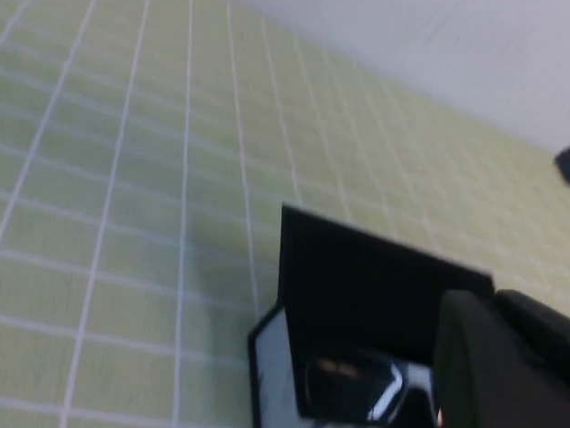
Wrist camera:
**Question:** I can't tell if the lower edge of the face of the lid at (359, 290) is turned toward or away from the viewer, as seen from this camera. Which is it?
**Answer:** Toward

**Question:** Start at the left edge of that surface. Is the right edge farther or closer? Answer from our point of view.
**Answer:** Farther

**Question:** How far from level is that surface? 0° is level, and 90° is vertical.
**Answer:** 27°

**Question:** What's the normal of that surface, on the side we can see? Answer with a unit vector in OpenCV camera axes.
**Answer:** [0.52, -0.30, -0.80]

